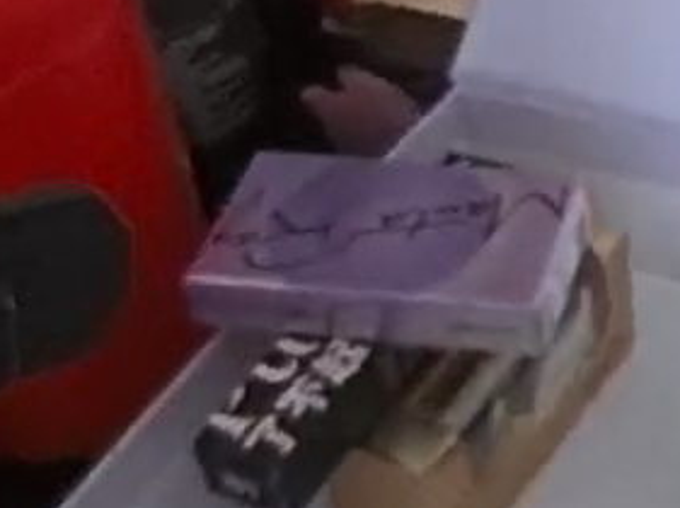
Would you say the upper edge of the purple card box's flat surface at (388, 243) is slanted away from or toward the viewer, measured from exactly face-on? away from the viewer
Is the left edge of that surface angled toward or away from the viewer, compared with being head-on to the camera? away from the viewer
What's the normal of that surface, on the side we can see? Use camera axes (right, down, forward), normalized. [-0.19, -0.75, -0.63]
